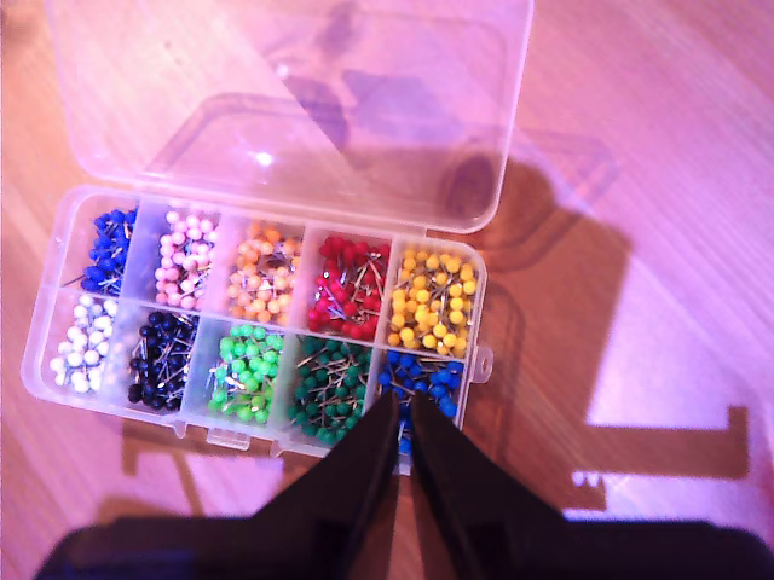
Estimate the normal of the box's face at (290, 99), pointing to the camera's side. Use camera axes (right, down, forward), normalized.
[-0.13, -0.11, -0.99]

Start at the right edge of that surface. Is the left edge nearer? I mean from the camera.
no

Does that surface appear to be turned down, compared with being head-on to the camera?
no

